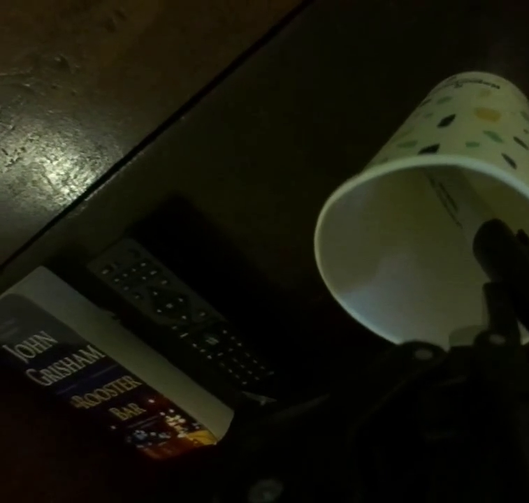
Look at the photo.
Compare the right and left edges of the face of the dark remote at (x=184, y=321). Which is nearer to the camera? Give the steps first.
Normal (right, down, forward): (-0.41, 0.61, -0.68)
Result: Right.

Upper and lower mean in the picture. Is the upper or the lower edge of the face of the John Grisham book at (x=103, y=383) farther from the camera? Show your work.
Normal (right, down, forward): (-0.40, 0.60, -0.70)
Result: Lower.

